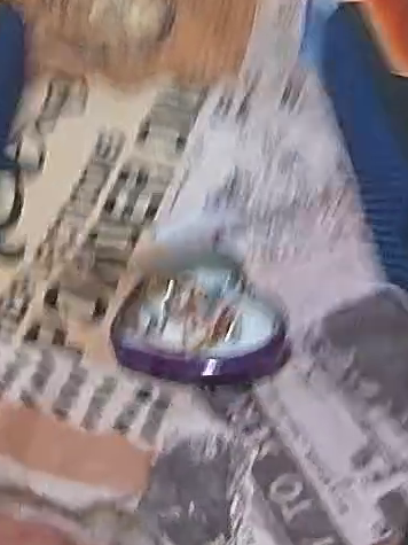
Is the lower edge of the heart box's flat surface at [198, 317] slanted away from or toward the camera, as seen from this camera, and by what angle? 42° toward.
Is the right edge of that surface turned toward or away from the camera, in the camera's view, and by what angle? 4° toward.
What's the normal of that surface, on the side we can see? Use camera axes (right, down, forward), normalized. [-0.05, -0.72, -0.70]
